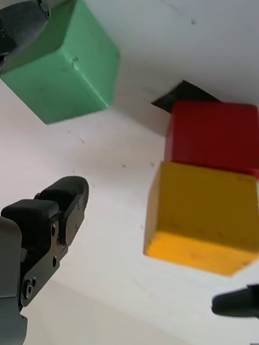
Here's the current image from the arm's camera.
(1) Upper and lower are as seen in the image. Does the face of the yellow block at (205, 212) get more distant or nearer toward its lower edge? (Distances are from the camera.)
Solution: Nearer
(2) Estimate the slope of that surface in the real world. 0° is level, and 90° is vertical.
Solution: 88°
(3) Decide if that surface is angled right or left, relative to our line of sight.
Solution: Right
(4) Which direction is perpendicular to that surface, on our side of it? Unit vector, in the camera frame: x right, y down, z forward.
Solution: [0.12, -0.48, -0.87]
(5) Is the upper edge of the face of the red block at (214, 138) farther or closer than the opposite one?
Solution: Farther
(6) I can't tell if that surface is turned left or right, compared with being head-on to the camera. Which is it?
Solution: Right
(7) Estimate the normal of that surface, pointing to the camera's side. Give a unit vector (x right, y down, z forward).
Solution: [0.07, -0.50, -0.87]
